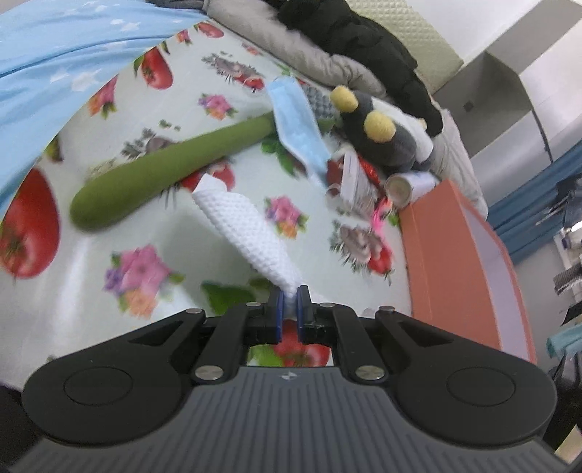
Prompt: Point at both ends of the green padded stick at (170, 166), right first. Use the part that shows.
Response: (275, 121) and (72, 223)

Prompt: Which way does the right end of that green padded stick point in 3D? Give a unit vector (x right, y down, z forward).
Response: (0.45, -0.52, 0.73)

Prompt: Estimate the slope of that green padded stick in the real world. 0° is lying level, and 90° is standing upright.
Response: 0°

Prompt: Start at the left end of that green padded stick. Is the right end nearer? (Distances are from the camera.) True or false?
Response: false

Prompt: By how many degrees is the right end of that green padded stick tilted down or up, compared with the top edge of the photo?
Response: 27° up

